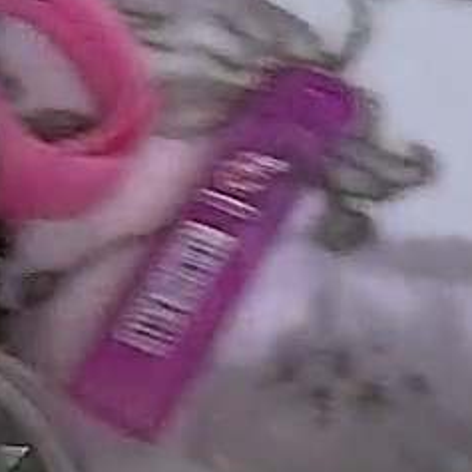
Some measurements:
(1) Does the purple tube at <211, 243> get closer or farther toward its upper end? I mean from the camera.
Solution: farther
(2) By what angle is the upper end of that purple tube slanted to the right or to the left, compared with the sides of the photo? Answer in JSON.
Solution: {"direction": "right", "degrees": 32}
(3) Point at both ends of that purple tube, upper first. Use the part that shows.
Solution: <324, 67> and <105, 423>
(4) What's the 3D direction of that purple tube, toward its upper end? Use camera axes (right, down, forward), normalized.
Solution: [0.47, -0.76, 0.45]
